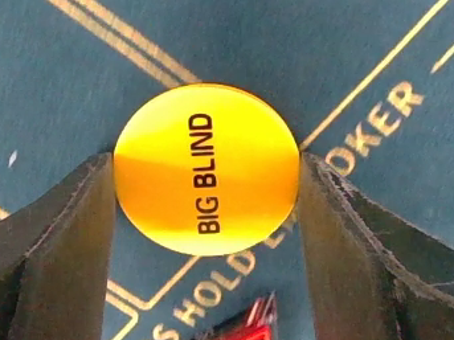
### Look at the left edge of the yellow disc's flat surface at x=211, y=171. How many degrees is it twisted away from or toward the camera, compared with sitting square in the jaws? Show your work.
Normal (right, down, forward): [0.01, 0.41, -0.91]
Line between the fingertips: [1.00, 0.00, 0.03]
Result: 1 degree away from the camera

